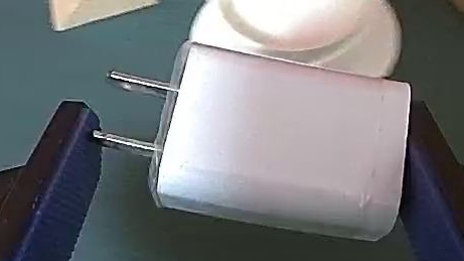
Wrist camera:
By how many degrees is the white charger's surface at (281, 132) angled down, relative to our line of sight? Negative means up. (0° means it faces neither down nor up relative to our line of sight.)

-20

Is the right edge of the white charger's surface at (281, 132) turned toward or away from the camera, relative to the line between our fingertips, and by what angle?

Away by 2°.

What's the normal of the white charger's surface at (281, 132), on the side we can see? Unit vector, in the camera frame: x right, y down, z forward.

[0.03, -0.34, -0.94]

